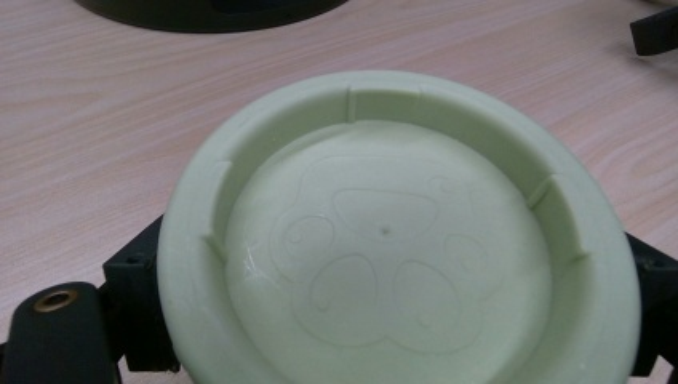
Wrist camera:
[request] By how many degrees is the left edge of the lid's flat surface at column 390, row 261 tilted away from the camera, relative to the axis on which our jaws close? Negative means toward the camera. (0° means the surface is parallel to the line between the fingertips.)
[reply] -1
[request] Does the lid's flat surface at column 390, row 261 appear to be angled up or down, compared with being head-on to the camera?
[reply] up
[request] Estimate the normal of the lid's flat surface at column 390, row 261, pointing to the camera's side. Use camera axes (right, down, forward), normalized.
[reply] x=0.02, y=-0.52, z=-0.85
